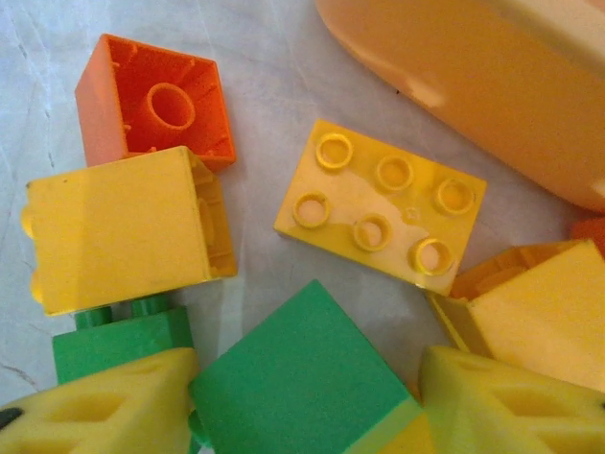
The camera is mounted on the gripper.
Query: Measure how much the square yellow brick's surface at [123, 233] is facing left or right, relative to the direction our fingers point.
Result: 1° left
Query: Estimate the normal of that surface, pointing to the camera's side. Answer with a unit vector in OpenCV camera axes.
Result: [-0.03, -0.10, -0.99]
